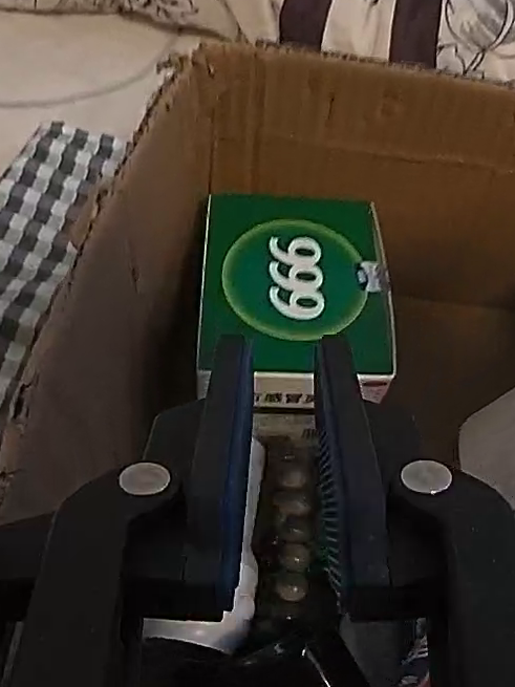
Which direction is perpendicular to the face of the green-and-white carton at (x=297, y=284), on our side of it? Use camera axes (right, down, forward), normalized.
[0.08, -0.48, -0.87]
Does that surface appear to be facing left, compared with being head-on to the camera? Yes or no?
no
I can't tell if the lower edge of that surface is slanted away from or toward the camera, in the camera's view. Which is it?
toward
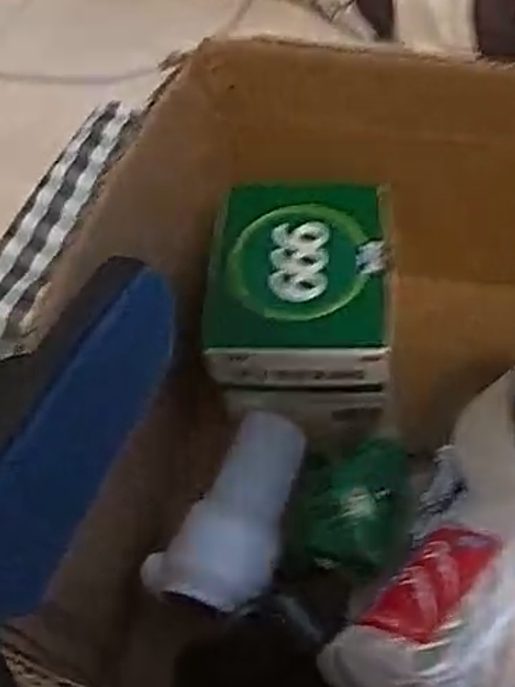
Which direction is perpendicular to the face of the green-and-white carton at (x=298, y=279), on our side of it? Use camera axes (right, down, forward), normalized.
[-0.14, -0.49, -0.86]
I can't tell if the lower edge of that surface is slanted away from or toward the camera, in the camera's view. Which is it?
toward
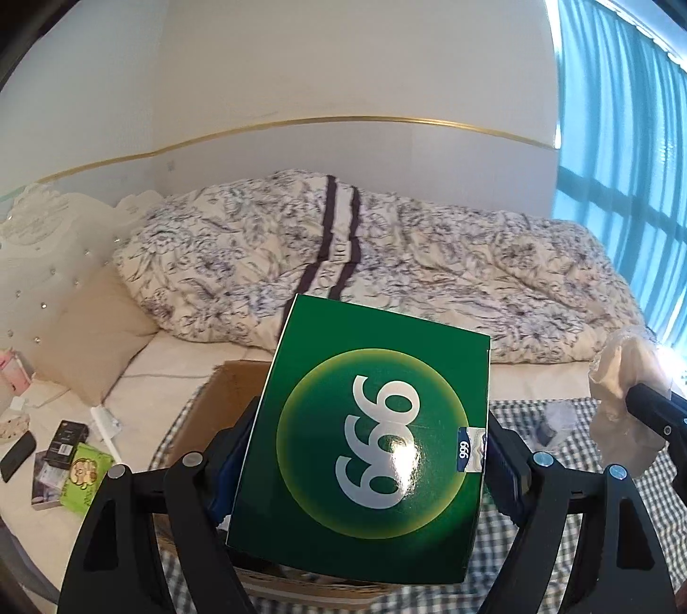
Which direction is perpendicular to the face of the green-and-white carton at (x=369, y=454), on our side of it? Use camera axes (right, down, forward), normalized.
[0.03, -0.52, -0.86]
